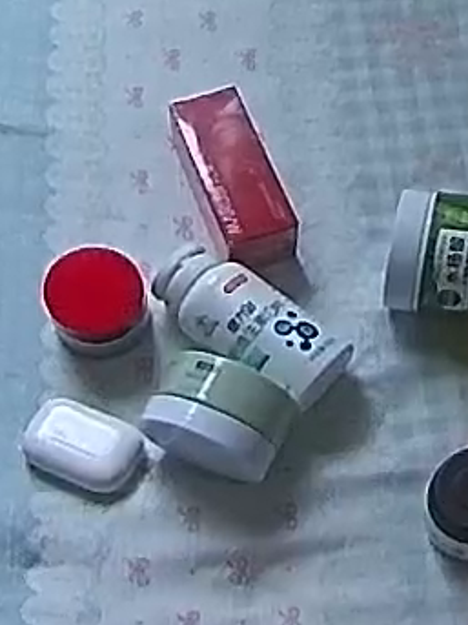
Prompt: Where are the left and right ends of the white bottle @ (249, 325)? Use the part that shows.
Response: (161, 268) and (340, 378)

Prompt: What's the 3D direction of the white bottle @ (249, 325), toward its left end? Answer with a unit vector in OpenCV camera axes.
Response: x=-0.79, y=-0.53, z=0.29

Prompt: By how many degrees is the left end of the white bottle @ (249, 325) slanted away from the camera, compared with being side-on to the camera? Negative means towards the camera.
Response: 16

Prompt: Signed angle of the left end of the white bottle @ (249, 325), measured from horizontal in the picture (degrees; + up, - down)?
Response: 32

